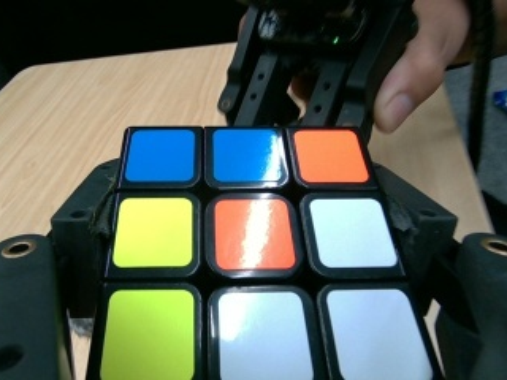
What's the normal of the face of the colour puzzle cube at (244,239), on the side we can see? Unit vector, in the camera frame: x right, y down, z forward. [0.09, -0.55, -0.83]
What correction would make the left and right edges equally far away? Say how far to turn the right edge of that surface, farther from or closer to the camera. turn it closer to the camera by 4°
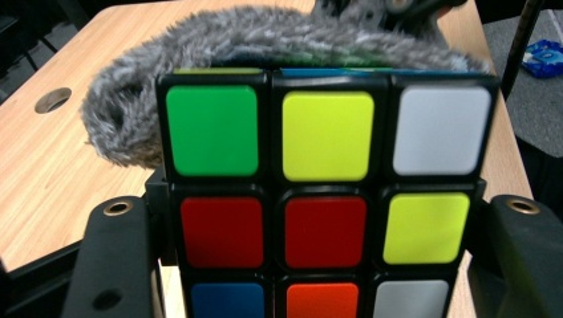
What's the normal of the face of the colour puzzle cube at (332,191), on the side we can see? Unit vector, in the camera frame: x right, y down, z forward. [-0.02, 0.31, -0.95]
